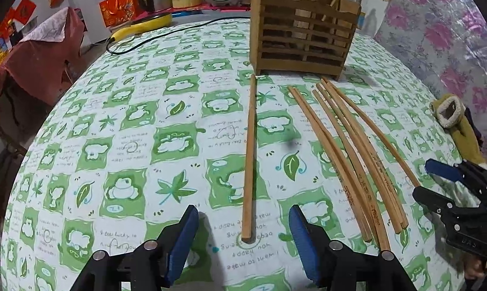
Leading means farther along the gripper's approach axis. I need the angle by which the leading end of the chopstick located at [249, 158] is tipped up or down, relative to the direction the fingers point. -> up by 39 deg
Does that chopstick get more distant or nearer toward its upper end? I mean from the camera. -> more distant
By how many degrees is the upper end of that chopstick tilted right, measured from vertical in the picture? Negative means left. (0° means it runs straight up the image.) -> 3
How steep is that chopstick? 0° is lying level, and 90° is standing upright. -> 0 deg
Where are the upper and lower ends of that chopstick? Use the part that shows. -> [253, 74] and [245, 242]
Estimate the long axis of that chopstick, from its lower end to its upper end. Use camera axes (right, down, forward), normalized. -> [0.06, -0.76, 0.65]
